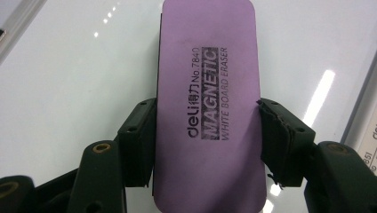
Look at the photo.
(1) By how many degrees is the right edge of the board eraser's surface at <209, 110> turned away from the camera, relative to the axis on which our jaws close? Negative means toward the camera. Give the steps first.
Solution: Normal (right, down, forward): x=0.04, y=-0.20, z=-0.98
Line between the fingertips: x=1.00, y=0.01, z=0.00
Result: 2
